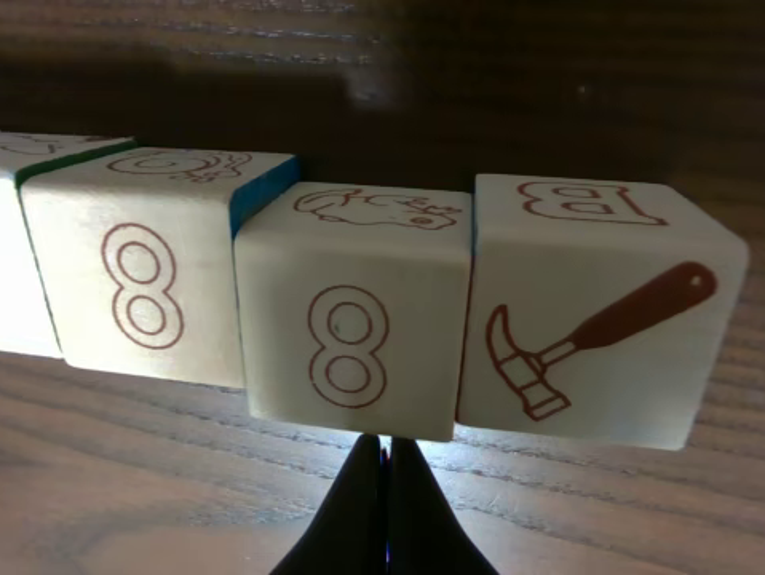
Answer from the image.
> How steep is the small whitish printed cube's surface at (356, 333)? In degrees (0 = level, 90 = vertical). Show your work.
Normal (right, down, forward): x=-0.14, y=0.41, z=-0.90
Up: x=-0.15, y=0.41, z=-0.90
Result: 1 degree
